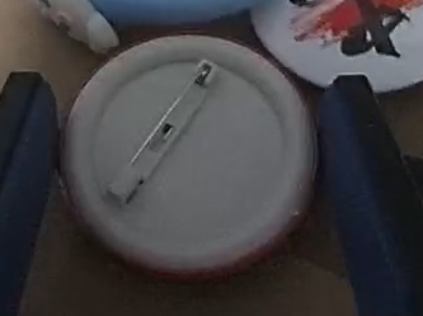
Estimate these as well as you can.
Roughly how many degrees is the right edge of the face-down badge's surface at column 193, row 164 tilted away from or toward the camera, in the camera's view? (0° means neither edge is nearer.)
toward the camera by 6°

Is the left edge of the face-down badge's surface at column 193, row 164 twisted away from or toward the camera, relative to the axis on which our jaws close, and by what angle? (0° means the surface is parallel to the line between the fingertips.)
away from the camera by 6°

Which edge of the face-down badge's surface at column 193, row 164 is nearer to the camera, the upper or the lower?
the lower edge

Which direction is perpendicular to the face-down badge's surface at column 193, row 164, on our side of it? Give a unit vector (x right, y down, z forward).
[-0.08, -0.22, -0.97]

